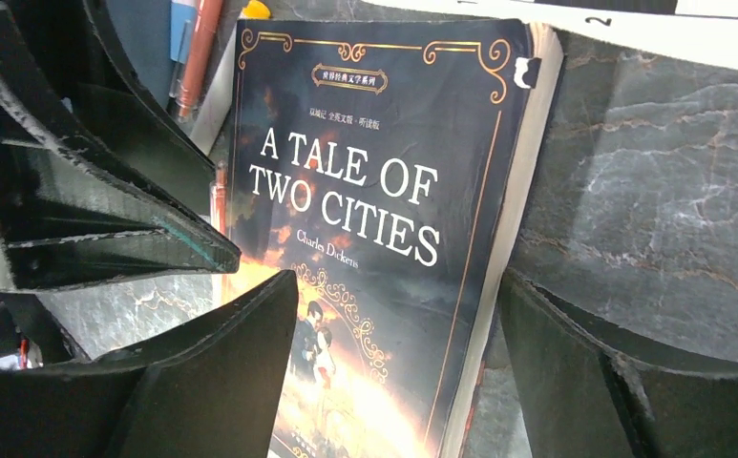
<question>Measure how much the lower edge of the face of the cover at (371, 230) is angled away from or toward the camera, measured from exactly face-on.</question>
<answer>Away from the camera by 7 degrees</answer>
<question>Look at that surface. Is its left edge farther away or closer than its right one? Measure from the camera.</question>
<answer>Farther away</answer>
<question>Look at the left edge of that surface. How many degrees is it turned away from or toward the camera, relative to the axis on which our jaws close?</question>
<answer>Away from the camera by 35 degrees</answer>
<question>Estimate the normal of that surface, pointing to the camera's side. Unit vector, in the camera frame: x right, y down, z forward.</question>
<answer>(-0.64, 0.09, -0.77)</answer>
